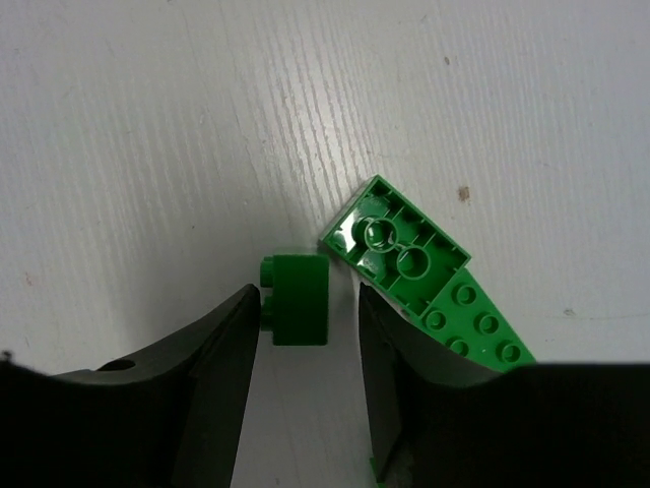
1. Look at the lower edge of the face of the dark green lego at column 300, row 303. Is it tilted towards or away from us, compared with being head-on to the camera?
away
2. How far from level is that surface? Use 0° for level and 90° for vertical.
1 deg
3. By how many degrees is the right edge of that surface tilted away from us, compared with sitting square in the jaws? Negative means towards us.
4
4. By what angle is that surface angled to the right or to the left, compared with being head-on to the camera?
0 deg
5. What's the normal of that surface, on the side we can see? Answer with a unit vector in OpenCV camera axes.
[0.06, 0.08, -1.00]
